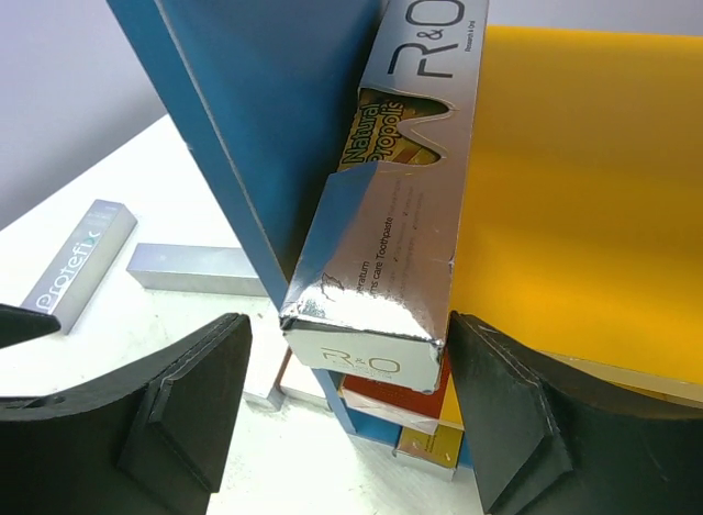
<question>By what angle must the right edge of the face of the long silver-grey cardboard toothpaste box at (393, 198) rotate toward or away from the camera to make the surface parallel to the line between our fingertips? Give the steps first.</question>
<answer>Normal (right, down, forward): [-0.13, -0.55, -0.82]
Line between the fingertips: [1.00, 0.00, 0.01]
Result: turn it away from the camera by 8°</answer>
